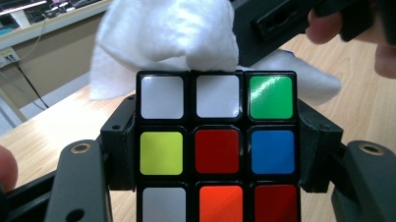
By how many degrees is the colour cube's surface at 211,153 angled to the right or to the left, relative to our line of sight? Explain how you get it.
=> Normal (right, down, forward): [0.00, -0.03, -1.00]
Result: 4 degrees to the right.
